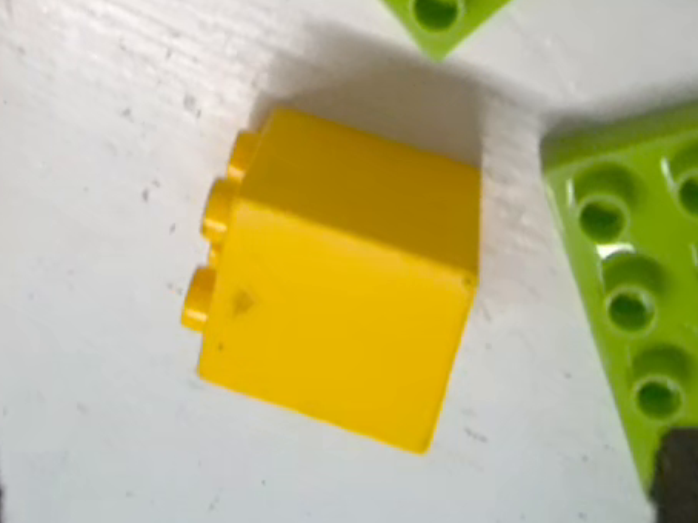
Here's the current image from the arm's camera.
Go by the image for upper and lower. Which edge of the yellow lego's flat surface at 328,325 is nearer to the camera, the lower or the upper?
Upper
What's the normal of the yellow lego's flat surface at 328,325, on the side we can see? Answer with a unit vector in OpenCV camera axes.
x=-0.11, y=0.52, z=-0.85
